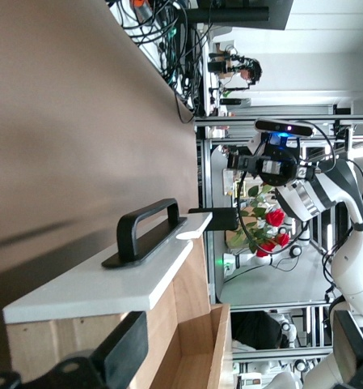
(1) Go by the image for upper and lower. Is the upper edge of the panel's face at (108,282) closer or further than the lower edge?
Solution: Further
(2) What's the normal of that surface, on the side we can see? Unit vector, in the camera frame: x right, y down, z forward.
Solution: [-0.07, -0.99, -0.09]
